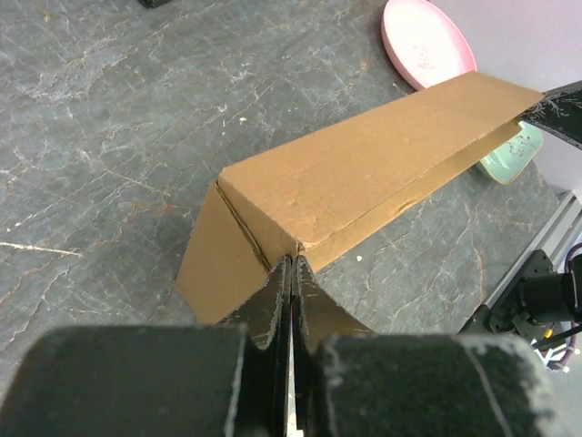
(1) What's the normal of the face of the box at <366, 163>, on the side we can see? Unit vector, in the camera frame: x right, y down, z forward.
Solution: [0.12, -0.68, -0.72]
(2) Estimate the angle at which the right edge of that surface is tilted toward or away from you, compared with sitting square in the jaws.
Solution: away by 8°
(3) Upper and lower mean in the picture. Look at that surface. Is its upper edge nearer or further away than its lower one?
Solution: further away
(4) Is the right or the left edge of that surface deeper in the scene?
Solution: right
